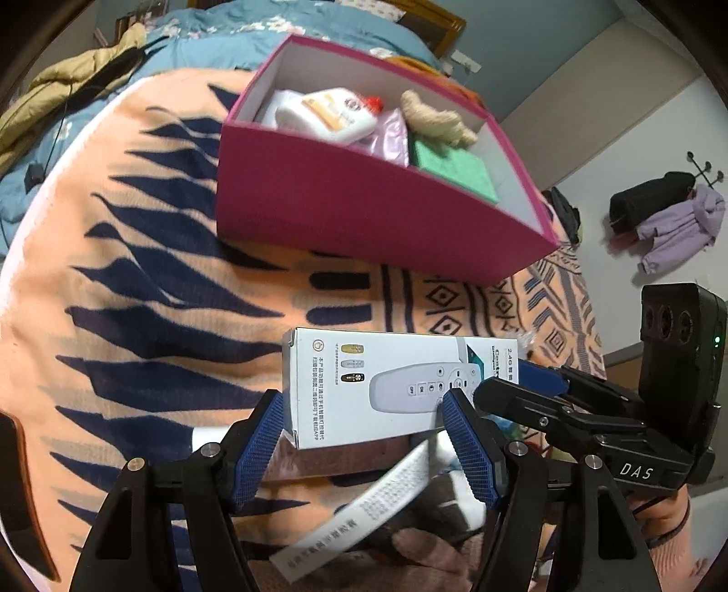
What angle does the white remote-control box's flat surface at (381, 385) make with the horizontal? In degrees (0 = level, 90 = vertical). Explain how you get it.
Normal (right, down, forward): (0.47, -0.22, -0.85)
Up: (0.41, -0.38, -0.83)
Result: 10 degrees
